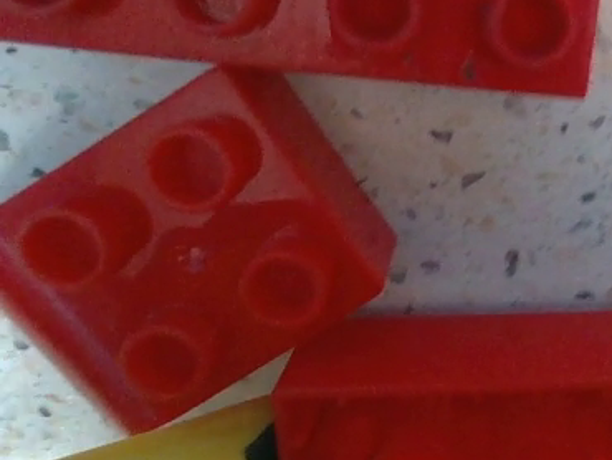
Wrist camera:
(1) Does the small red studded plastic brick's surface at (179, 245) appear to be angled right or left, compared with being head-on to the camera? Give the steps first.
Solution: Normal (right, down, forward): x=-0.22, y=0.26, z=-0.94
Result: left
